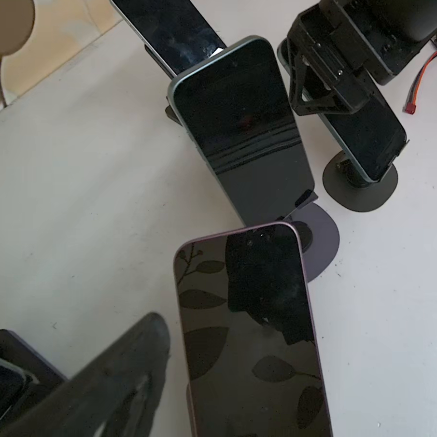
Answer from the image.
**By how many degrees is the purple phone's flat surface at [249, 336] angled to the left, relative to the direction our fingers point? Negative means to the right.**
-9

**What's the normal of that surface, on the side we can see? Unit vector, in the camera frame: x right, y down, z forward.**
x=-0.20, y=0.01, z=-0.98

